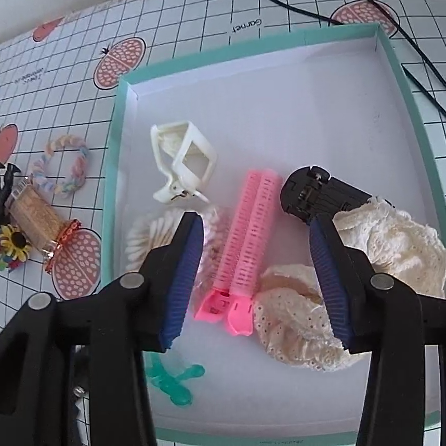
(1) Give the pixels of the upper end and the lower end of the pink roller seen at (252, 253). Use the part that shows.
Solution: (271, 171) and (232, 334)
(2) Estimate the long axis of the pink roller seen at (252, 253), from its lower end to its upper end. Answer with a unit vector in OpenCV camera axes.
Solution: (0.25, -0.96, 0.13)
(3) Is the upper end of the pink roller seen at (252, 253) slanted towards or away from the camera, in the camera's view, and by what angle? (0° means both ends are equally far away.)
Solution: 3 degrees away
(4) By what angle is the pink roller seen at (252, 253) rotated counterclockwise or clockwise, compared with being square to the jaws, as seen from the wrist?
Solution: 17 degrees clockwise
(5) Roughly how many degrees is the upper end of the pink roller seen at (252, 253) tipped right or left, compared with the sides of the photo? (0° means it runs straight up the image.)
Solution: 14 degrees right
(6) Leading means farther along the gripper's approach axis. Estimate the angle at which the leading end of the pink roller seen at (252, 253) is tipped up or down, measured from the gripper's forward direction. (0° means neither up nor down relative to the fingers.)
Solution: 51 degrees up
